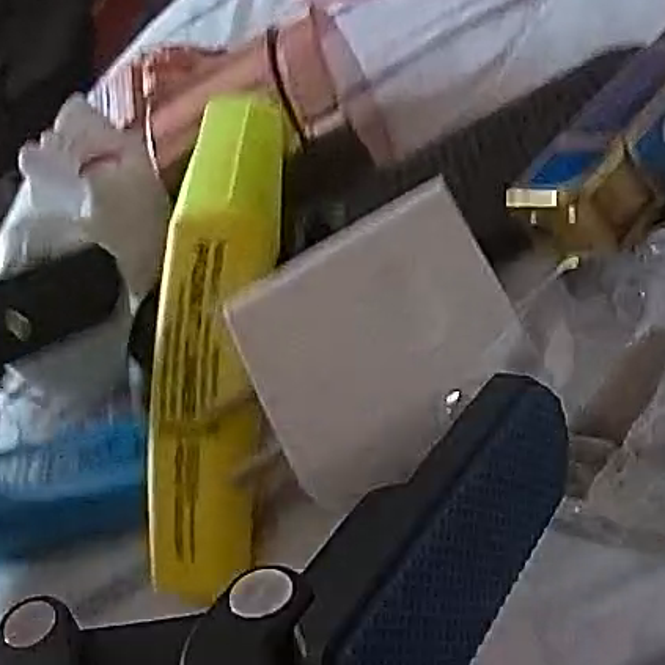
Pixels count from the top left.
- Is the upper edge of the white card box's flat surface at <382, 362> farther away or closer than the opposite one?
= farther away
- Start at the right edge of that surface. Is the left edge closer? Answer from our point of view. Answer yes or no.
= no
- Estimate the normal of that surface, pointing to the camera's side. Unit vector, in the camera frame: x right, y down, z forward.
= x=-0.41, y=-0.35, z=-0.84
